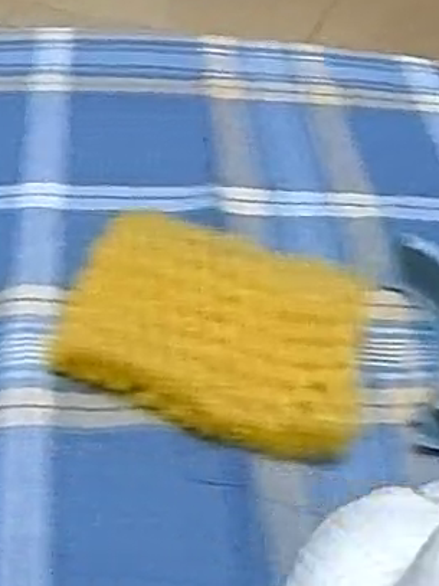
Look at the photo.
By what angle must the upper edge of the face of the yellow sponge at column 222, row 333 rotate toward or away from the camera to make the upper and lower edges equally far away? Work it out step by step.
Normal (right, down, forward): [0.08, -0.63, -0.78]
Result: turn it 36° toward the camera
